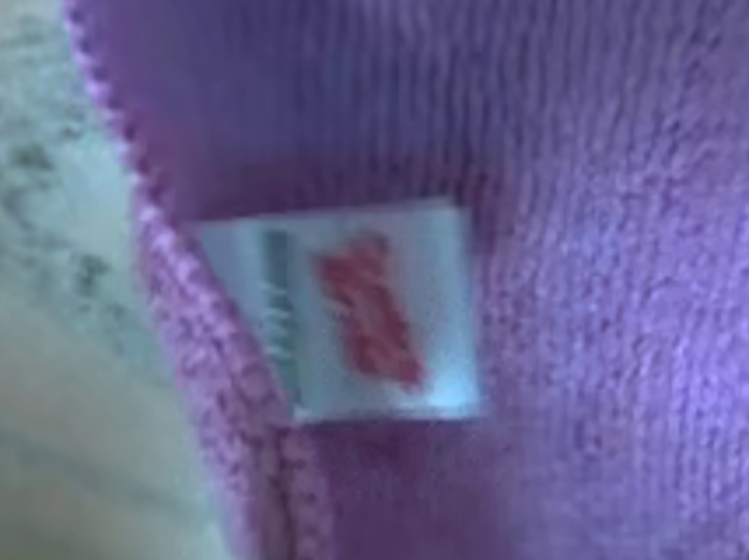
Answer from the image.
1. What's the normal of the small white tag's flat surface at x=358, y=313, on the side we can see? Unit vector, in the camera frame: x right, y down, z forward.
x=-0.12, y=0.41, z=-0.91
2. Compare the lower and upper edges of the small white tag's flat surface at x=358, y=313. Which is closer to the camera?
Upper.
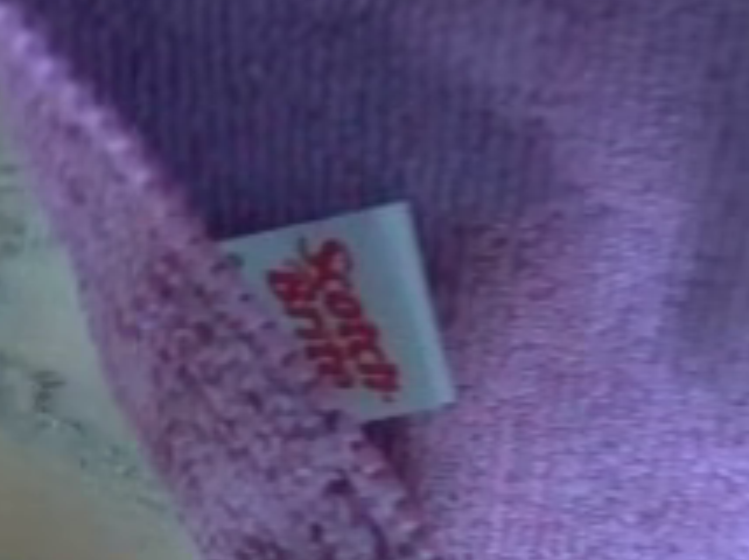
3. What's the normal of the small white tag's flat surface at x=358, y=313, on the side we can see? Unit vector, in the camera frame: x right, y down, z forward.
x=-0.03, y=0.40, z=-0.92
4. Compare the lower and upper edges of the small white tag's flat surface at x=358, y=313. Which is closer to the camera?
Upper.
